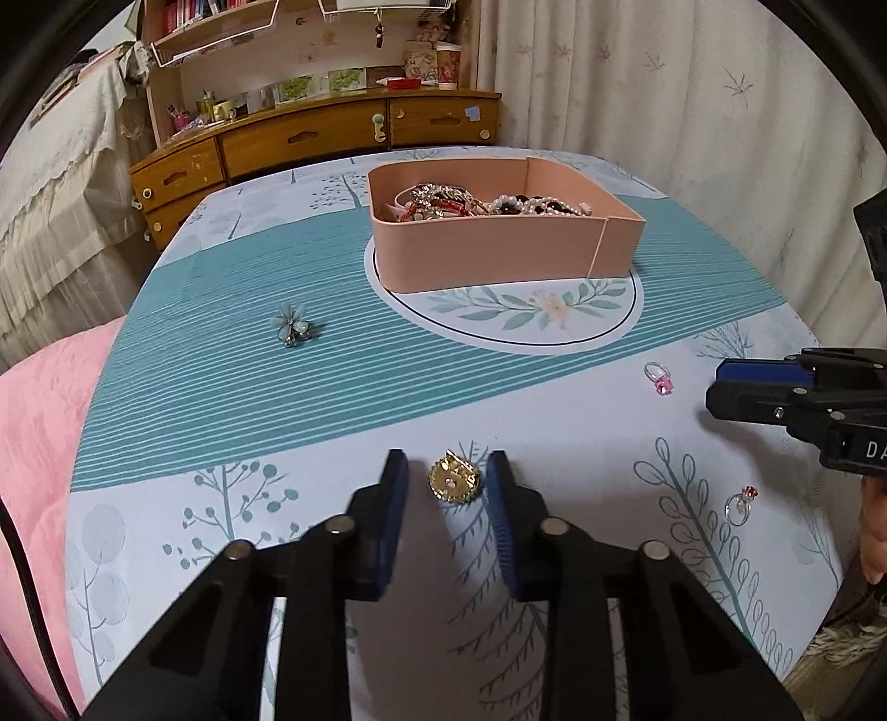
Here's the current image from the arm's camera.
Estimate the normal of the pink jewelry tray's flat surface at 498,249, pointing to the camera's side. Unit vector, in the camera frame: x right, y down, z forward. [0.21, 0.74, -0.64]
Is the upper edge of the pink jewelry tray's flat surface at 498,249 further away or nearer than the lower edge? Nearer.
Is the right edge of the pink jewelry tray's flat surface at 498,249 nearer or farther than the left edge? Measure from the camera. Farther.
